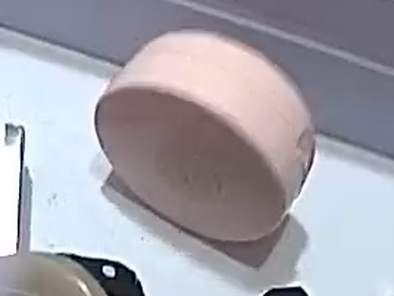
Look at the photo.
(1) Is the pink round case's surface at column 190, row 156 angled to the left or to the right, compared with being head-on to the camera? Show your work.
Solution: Normal (right, down, forward): [-0.47, 0.68, -0.56]
Result: Left.
